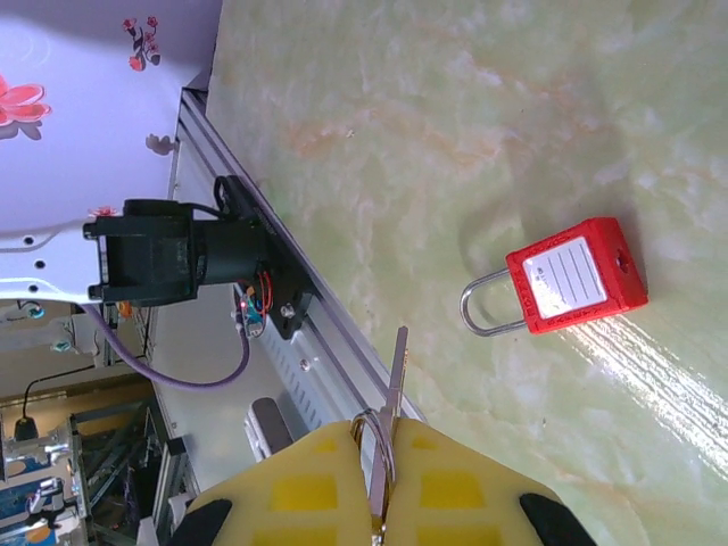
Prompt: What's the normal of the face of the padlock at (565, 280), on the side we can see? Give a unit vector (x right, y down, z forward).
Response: [-0.78, 0.06, -0.62]

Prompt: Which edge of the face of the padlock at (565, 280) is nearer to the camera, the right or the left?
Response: right

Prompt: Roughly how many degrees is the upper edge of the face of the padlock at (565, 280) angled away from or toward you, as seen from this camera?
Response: 5° toward

